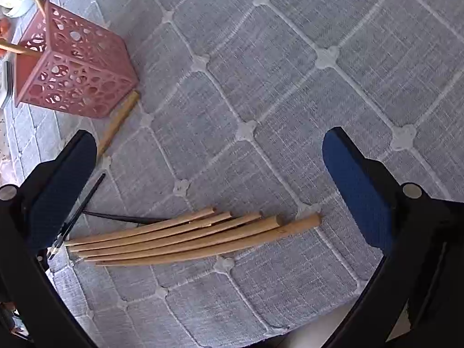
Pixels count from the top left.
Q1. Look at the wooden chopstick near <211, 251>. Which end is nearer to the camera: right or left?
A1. the right end

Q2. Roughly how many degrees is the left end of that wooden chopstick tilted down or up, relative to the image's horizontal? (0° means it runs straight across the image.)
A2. 12° down

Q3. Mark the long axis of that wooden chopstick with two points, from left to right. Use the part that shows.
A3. <98, 263> and <320, 218>

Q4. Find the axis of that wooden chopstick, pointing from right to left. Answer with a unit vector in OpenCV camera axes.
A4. [-0.79, 0.35, 0.50]

